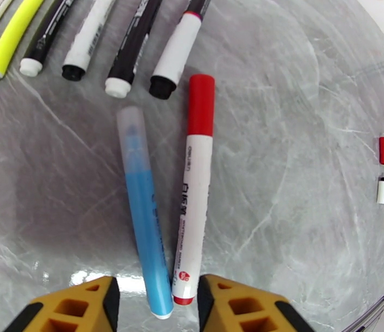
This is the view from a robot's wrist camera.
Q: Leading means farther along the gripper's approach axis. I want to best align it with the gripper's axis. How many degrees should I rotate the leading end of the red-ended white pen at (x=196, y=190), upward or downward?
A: turn it down by 62 degrees
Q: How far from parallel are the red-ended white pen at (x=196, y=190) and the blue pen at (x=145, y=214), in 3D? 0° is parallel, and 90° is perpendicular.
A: 13 degrees
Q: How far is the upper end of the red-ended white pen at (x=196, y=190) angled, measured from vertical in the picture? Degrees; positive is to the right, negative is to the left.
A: 5
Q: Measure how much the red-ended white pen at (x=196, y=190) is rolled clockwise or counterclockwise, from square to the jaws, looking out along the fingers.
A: CW by 5 degrees
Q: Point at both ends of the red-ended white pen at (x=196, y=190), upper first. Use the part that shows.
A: (x=202, y=74) and (x=182, y=304)
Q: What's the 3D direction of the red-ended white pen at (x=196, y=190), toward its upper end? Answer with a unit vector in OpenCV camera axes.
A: [0.08, -1.00, 0.05]
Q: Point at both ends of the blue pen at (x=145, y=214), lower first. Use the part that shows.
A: (x=164, y=319) and (x=129, y=106)
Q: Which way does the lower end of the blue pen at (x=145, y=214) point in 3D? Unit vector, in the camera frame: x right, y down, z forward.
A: [0.15, 0.99, 0.02]
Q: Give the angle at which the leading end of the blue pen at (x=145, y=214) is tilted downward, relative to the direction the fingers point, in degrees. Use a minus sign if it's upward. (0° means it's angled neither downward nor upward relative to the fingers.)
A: -64
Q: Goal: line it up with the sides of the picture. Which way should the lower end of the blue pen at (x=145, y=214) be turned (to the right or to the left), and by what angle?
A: turn it left by 9 degrees
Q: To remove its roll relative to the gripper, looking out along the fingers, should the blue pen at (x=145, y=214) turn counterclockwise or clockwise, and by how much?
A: turn it CW by 10 degrees
